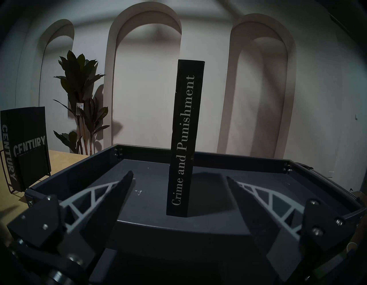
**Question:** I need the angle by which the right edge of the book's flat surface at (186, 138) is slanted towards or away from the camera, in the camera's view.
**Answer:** 5° towards

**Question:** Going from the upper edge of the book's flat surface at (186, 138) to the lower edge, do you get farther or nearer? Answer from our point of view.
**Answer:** Farther

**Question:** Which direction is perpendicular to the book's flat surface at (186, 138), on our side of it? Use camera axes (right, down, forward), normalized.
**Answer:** [-0.11, 0.21, -0.97]

